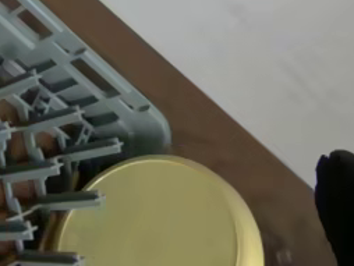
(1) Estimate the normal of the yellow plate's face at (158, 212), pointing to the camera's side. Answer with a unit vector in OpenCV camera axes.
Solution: [-0.24, -0.57, -0.79]
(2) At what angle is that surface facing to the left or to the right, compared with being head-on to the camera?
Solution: 17 deg left
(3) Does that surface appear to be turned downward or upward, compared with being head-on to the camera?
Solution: up
